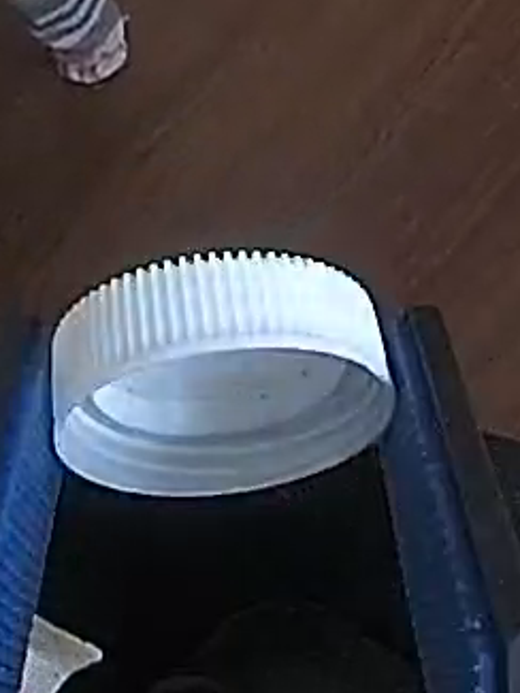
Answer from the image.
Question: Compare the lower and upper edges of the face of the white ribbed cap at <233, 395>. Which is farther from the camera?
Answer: the lower edge

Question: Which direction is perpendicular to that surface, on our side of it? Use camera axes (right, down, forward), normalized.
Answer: x=0.01, y=0.62, z=-0.79

